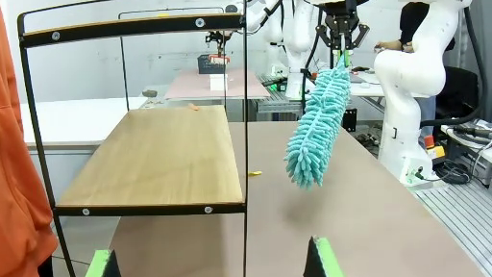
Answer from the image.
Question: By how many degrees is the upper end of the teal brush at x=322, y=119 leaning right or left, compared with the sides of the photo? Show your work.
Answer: Ends: upper x=345, y=52; lower x=298, y=185
Result: Right by 19°

